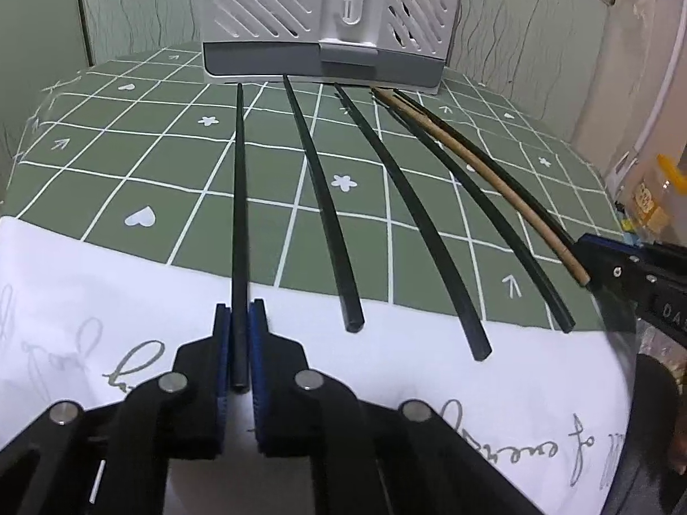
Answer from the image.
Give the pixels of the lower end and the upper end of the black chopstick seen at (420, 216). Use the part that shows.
(484, 359) and (335, 85)
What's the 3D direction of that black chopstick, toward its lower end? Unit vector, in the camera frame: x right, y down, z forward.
[0.25, 0.77, -0.59]
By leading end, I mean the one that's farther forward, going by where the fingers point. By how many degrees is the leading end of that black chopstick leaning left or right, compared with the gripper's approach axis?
3° left.
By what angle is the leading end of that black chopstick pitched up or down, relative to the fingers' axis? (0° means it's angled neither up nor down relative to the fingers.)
31° up.
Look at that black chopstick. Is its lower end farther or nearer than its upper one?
Nearer.
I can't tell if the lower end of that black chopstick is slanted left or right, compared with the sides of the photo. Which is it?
Right.
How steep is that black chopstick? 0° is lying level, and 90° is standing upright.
1°.
